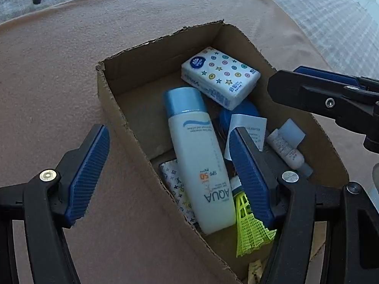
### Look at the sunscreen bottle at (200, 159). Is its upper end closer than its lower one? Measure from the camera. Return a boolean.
False

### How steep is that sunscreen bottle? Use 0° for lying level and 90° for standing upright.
1 deg.

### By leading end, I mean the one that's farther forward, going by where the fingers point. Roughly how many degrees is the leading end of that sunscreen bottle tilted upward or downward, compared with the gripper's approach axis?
Upward by 42 deg.

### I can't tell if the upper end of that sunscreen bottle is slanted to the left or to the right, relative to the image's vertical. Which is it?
To the left.

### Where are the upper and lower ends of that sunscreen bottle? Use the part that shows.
(178, 87) and (221, 230)

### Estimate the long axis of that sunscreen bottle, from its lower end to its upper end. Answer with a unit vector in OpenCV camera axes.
(-0.27, -0.94, 0.22)

